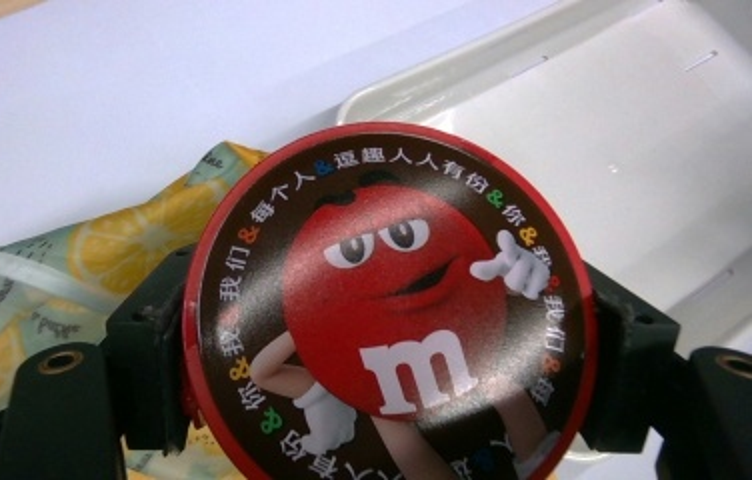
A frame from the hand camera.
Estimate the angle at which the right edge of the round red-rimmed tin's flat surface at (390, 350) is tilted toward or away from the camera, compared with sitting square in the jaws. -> 3 degrees away.
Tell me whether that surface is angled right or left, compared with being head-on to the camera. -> Right.
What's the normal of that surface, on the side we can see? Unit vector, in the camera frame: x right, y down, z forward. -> x=0.16, y=-0.20, z=-0.97
